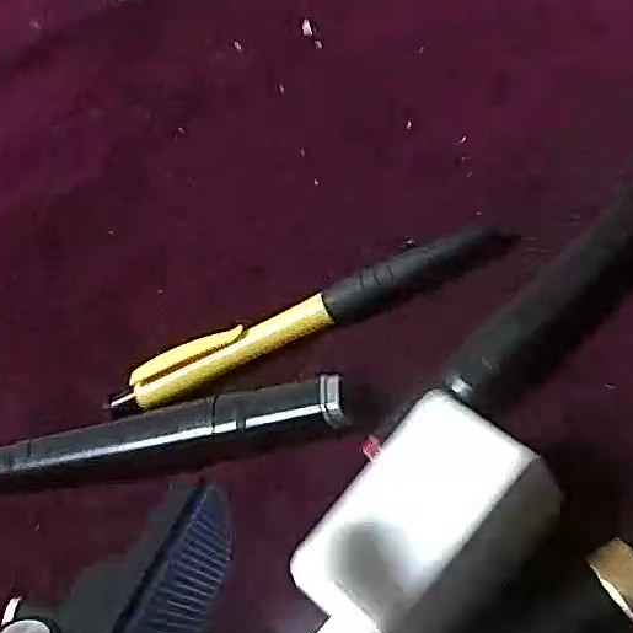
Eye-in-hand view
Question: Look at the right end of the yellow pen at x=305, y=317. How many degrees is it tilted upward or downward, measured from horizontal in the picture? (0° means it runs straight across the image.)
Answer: 23 deg upward.

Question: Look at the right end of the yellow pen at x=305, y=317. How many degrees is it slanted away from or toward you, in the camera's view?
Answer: 15 deg toward me.

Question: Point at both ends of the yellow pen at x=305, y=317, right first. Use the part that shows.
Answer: x=504, y=232 and x=107, y=403

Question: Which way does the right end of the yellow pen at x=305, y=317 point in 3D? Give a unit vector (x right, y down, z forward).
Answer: (0.89, -0.38, -0.23)

